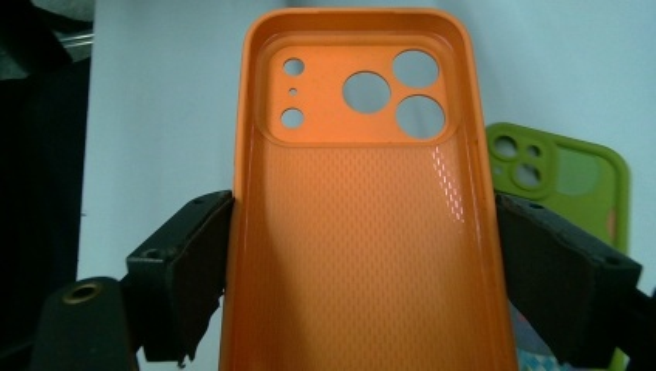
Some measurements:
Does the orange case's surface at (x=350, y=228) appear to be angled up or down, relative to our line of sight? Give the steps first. Normal (right, down, forward): x=0.01, y=-0.29, z=-0.96
Result: Up.
